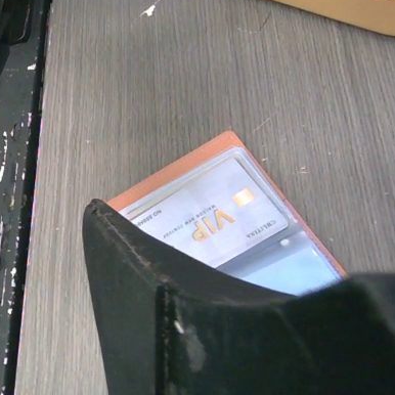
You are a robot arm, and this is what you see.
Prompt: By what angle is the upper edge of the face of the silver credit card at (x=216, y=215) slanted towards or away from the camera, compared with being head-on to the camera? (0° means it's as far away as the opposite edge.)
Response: Away from the camera by 15°

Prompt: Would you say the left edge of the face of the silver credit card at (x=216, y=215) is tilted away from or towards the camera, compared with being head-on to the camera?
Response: Away from the camera

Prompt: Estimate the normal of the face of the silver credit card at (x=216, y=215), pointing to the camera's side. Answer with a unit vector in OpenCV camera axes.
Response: x=-0.17, y=-0.28, z=-0.94

